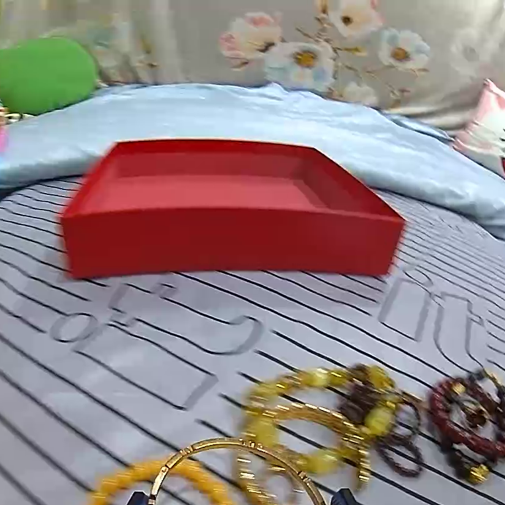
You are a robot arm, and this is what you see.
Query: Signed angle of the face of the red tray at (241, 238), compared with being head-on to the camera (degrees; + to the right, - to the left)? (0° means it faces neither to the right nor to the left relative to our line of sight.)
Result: 8
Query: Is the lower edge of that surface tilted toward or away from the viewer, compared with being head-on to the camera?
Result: Away from the viewer.
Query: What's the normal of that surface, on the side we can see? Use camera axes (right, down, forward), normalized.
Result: (0.15, 0.51, -0.85)
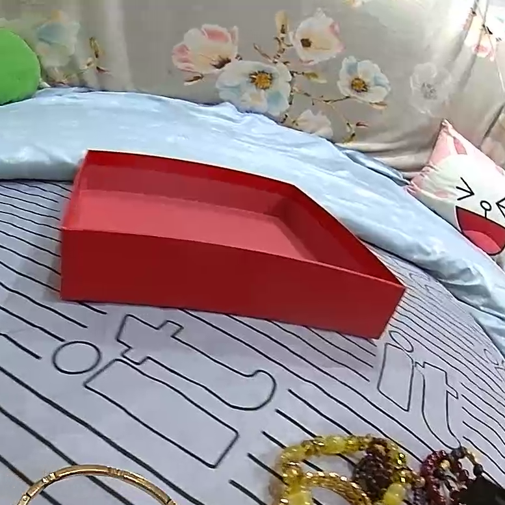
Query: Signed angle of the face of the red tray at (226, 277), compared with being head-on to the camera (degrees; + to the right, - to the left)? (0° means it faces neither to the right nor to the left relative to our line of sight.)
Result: 13
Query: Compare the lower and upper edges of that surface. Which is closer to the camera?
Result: The upper edge.
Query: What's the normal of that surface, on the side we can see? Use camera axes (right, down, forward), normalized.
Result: (0.25, 0.48, -0.84)
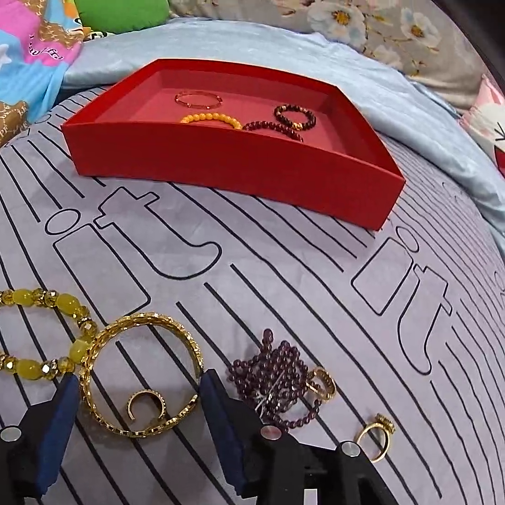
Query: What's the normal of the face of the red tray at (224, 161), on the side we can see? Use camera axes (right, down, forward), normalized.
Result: (-0.13, 0.76, -0.63)
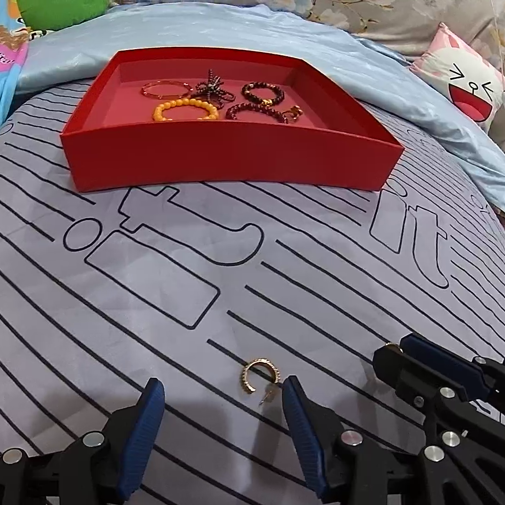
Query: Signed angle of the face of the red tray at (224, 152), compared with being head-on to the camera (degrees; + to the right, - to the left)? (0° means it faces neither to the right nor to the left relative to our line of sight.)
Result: 10
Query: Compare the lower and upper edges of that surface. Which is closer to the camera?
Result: The upper edge.
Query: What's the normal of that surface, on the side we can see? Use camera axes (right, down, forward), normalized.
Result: (0.19, 0.81, -0.55)
